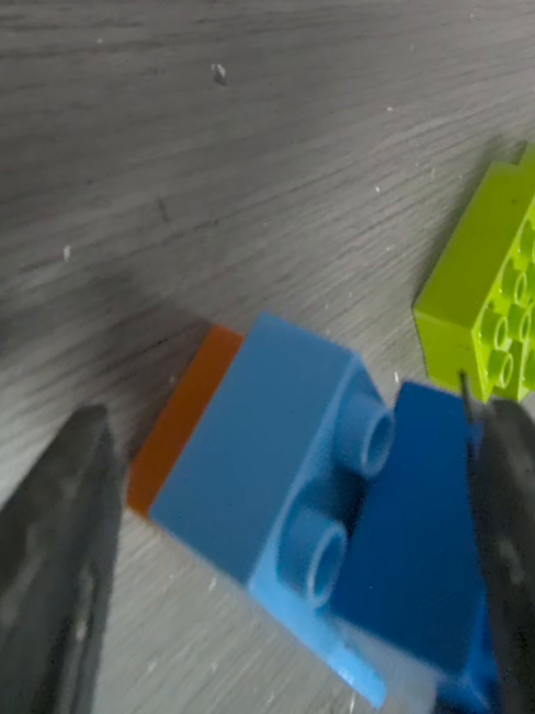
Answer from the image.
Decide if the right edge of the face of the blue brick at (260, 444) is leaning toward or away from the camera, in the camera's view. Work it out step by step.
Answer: Normal (right, down, forward): x=-0.34, y=-0.39, z=-0.85
Result: Toward
